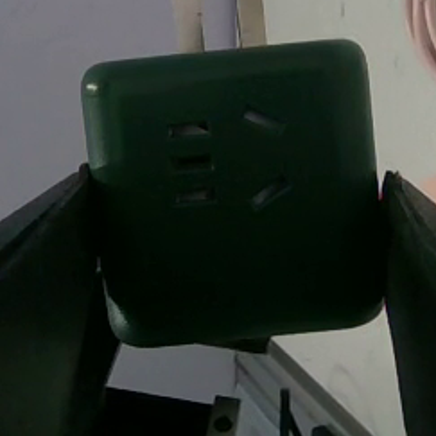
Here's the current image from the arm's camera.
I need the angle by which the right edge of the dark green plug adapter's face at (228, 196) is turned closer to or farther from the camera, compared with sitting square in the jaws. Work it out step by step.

Normal (right, down, forward): [-0.05, 0.17, -0.98]
Line between the fingertips: [1.00, 0.01, -0.08]
Result: farther from the camera by 2 degrees

